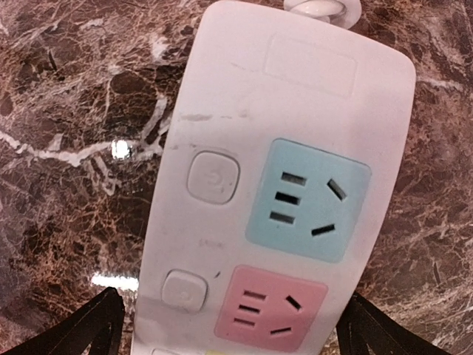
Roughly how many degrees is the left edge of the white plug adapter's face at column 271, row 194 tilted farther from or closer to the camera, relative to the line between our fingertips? 5° farther.
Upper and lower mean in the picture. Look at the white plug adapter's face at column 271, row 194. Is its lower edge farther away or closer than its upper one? Farther away.
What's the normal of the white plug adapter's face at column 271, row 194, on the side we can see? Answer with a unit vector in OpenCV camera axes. (-0.07, 0.10, -0.99)
